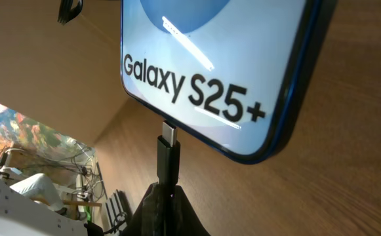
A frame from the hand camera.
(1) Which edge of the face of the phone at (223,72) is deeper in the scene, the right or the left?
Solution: The left edge.
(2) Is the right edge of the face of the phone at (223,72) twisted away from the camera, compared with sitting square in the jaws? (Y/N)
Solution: N
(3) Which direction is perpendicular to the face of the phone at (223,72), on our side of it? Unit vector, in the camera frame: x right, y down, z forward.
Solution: [-0.71, 0.10, -0.69]
